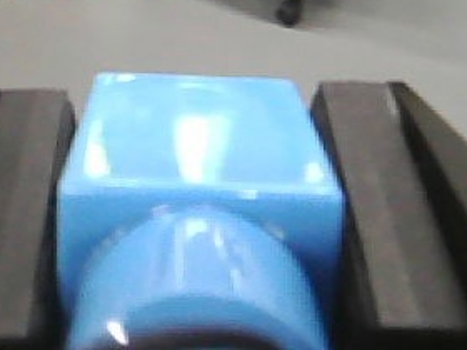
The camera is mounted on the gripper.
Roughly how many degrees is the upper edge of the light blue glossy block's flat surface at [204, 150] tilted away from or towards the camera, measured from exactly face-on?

Away from the camera by 51 deg

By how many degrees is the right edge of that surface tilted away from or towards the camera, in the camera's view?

Away from the camera by 8 deg

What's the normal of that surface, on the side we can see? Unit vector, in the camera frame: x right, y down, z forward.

(0.10, -0.76, -0.64)

